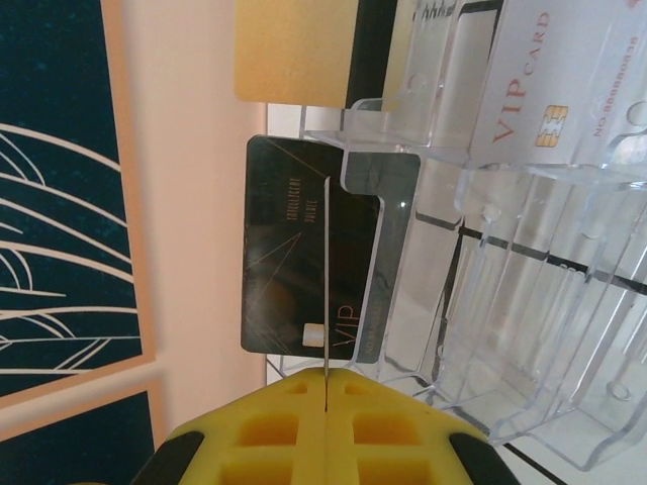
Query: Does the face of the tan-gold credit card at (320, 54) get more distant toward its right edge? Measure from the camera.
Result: Yes.
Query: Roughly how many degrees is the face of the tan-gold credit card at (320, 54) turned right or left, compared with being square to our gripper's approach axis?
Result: 20° right.
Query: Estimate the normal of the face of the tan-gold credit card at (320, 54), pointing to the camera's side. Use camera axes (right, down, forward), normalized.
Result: x=0.33, y=0.40, z=-0.85
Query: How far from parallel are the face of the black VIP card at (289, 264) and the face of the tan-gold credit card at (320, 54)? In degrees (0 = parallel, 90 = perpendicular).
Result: 19°.
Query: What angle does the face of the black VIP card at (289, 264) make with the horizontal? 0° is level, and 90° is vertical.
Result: 55°.
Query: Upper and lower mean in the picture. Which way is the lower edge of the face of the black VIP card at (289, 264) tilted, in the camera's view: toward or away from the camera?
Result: Away.
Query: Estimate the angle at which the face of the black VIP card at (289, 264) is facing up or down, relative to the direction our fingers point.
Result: 3° up.
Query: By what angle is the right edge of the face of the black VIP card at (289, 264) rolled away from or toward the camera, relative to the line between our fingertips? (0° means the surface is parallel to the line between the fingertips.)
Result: 1° away.
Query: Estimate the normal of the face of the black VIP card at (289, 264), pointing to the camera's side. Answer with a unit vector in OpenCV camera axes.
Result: x=0.01, y=0.39, z=-0.92
